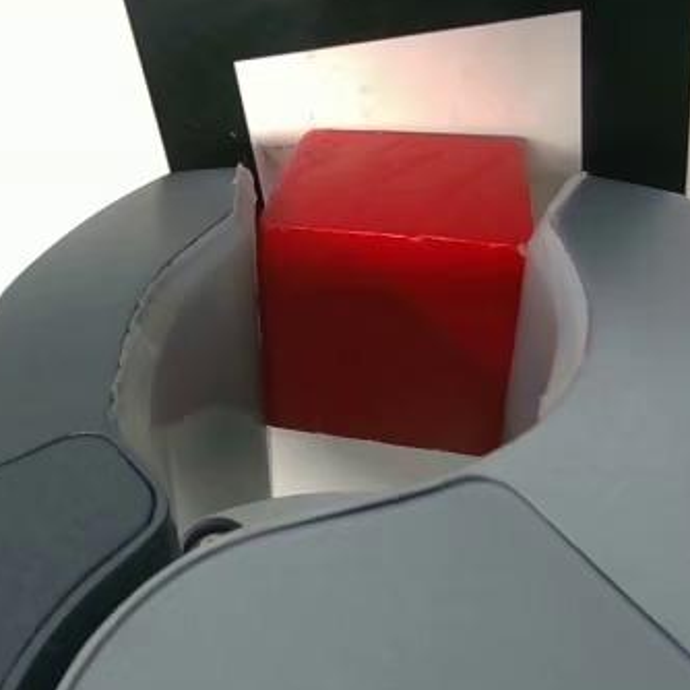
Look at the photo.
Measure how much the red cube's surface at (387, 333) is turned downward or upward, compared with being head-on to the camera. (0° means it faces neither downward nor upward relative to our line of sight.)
29 deg down
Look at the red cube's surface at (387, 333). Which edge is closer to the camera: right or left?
Right
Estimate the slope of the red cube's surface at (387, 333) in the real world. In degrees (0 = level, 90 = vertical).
10 deg
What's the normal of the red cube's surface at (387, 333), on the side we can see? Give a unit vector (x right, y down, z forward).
(-0.18, 0.49, -0.85)
